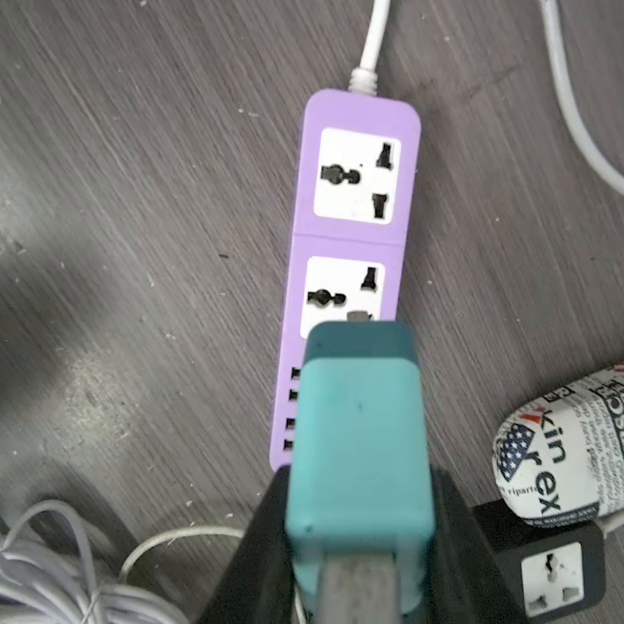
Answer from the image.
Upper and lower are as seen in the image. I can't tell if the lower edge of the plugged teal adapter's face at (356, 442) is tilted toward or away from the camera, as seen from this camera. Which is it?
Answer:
Toward the camera
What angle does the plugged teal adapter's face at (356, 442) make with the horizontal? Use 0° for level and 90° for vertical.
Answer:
57°
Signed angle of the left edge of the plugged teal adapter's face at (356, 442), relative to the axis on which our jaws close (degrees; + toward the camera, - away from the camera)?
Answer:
5
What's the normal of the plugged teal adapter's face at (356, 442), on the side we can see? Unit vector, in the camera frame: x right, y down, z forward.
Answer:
[0.00, -0.65, -0.76]
